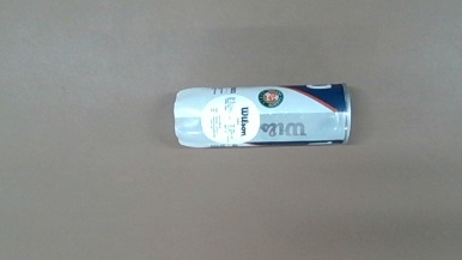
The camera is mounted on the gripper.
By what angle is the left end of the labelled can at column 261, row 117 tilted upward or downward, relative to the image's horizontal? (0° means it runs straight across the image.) down by 1°
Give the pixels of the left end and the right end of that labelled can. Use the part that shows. column 174, row 118 and column 350, row 115
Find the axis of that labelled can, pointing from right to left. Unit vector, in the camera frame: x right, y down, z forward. (-1.00, 0.01, 0.05)
